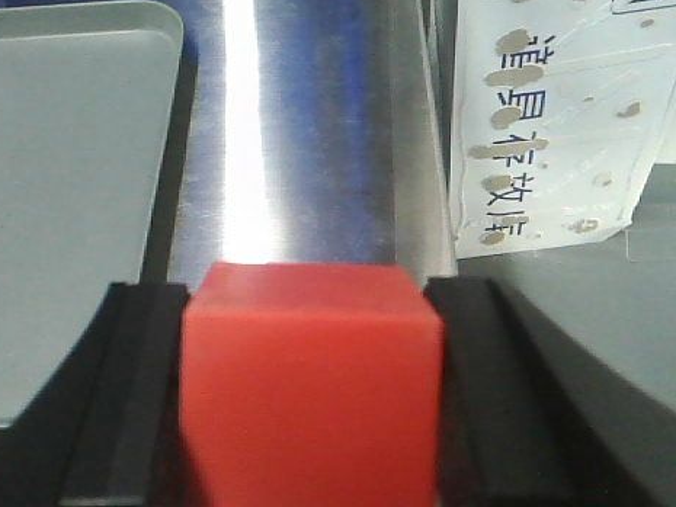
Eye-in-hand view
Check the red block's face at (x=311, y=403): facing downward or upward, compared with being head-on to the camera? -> down
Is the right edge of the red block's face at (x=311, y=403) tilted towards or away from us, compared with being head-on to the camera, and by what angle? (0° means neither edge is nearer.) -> away by 3 degrees
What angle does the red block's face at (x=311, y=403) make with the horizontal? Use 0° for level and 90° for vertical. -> 46 degrees
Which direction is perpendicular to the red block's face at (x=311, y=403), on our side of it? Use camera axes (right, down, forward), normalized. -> (0.08, 0.24, -0.97)
